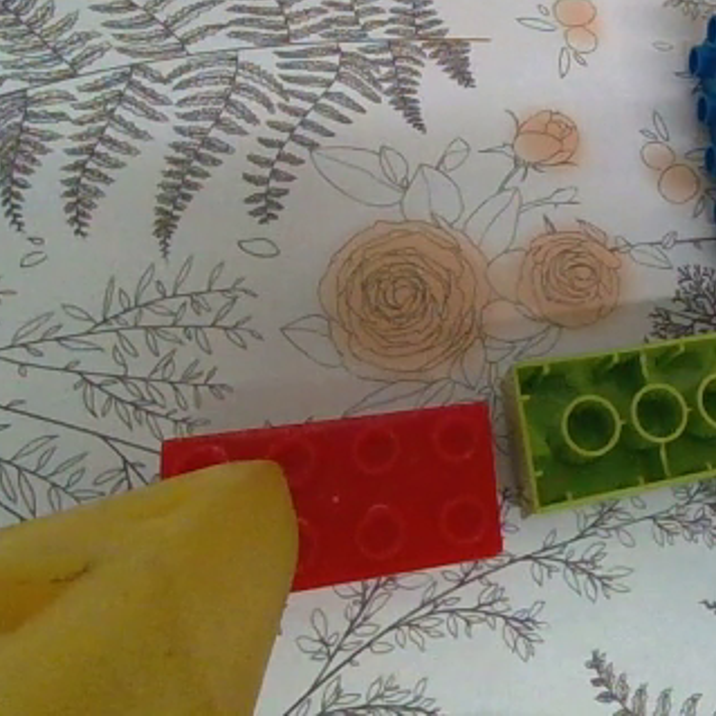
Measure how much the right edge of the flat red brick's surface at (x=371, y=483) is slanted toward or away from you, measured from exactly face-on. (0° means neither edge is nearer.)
0 deg
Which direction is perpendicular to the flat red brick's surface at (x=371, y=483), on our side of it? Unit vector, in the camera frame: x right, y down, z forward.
[-0.01, -0.21, -0.98]
